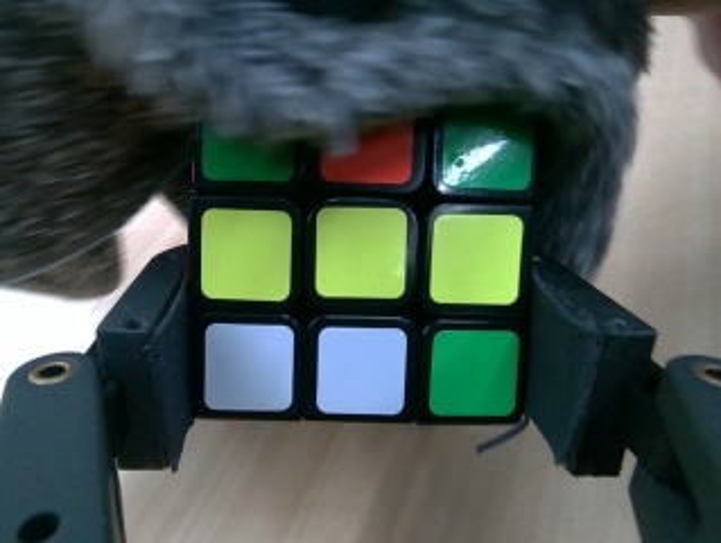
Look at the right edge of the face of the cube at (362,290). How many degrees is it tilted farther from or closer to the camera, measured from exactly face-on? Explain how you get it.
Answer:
Normal (right, down, forward): (0.08, 0.08, -0.99)
Result: 5° farther from the camera
